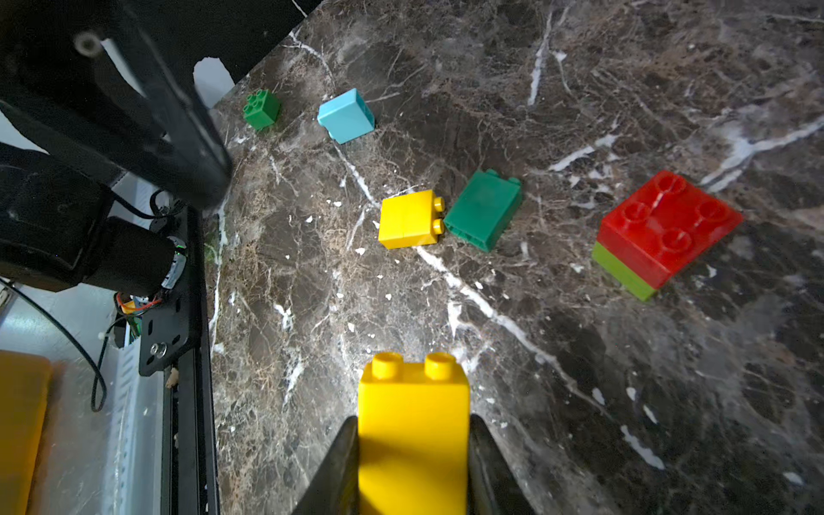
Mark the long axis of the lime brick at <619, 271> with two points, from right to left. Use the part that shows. <650, 298> and <591, 246>
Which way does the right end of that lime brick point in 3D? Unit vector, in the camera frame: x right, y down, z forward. (0.50, 0.68, -0.54)
